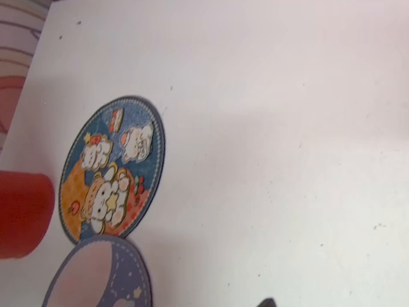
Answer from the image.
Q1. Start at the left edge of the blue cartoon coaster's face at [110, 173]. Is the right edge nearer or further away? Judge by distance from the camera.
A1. Nearer

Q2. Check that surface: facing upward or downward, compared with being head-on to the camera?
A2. Upward

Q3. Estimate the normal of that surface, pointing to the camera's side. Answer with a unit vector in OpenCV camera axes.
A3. (-0.74, -0.22, -0.63)

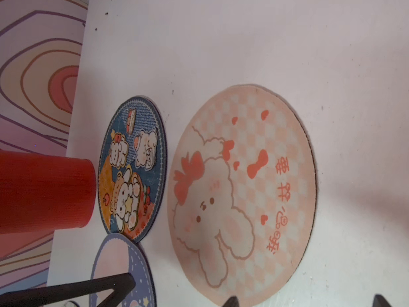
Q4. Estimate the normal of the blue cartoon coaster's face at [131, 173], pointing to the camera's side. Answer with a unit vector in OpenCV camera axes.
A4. (-0.80, -0.16, -0.57)

